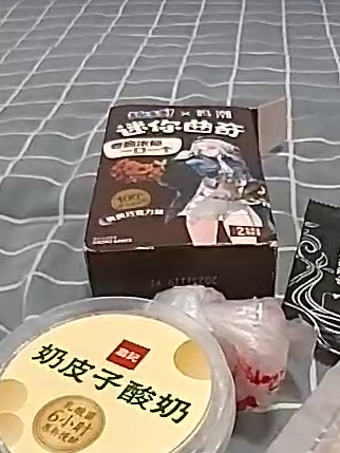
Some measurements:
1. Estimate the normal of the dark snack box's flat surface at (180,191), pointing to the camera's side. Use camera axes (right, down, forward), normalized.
[-0.03, -0.81, -0.59]
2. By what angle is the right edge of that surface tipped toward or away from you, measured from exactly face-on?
2 degrees toward
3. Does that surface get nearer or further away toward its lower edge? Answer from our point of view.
Nearer
